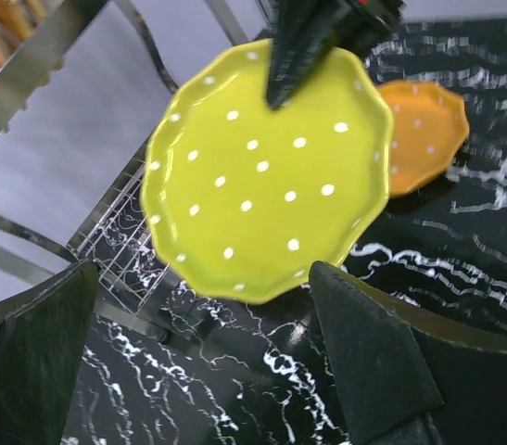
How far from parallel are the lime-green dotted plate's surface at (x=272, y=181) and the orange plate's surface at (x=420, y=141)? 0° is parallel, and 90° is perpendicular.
23 degrees

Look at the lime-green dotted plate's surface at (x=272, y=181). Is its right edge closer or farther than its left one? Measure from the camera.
Closer

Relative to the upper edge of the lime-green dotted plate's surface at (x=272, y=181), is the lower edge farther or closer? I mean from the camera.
Closer

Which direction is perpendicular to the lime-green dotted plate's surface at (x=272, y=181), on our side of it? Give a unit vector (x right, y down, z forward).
(-0.47, -0.16, -0.87)

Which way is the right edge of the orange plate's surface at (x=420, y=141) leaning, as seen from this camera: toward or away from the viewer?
Toward

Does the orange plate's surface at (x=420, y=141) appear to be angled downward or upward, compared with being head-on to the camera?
Up

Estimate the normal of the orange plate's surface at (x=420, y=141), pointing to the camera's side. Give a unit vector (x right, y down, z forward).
(-0.49, -0.51, -0.71)

